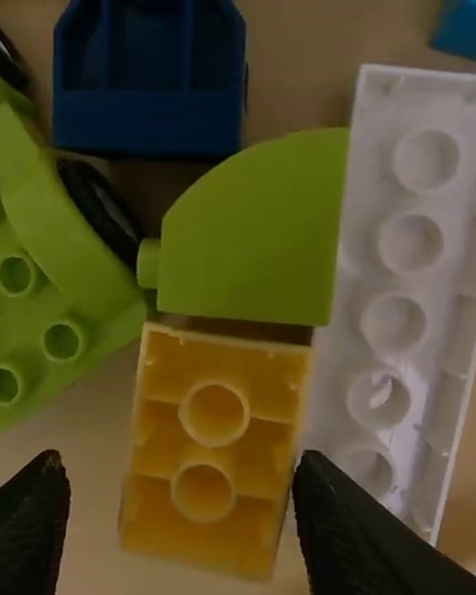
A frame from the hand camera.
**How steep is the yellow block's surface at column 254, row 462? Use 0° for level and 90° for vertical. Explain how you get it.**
Normal (right, down, forward): (0.02, 0.01, -1.00)
Up: (-0.05, 0.07, -1.00)
Result: 6 degrees

